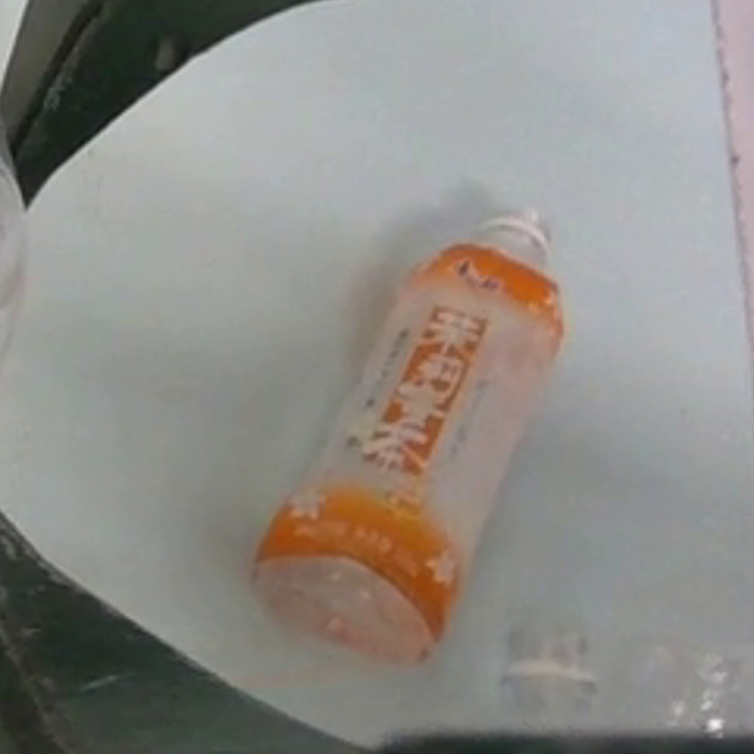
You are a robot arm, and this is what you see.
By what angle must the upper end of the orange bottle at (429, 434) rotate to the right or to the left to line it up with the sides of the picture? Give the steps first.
Ends: upper (522, 213); lower (338, 647)
Result: Turn it 23° to the left
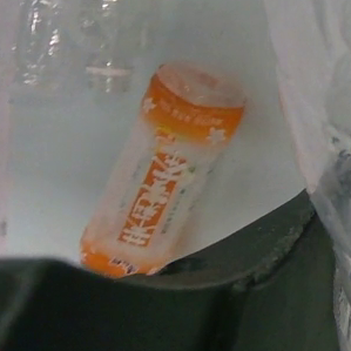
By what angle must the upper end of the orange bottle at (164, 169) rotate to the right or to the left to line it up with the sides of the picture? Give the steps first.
Ends: upper (210, 73); lower (112, 276)
Result: Turn it 26° to the left
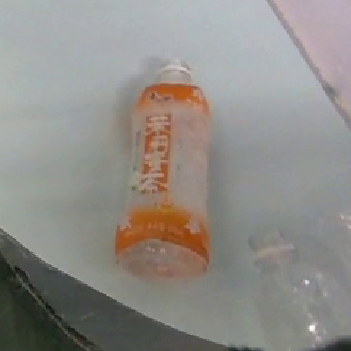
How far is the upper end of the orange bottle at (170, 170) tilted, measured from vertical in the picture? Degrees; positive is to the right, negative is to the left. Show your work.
Ends: upper (177, 63); lower (163, 278)
Result: 4
